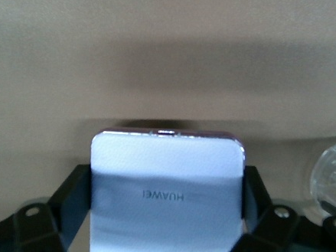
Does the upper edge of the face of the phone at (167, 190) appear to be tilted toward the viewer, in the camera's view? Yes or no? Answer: yes
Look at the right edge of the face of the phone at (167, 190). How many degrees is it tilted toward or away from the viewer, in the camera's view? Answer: 8° toward
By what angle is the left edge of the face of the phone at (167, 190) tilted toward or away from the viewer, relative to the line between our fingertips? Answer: 4° away
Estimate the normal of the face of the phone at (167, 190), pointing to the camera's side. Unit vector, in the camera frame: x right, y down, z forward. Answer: x=-0.13, y=0.19, z=-0.97
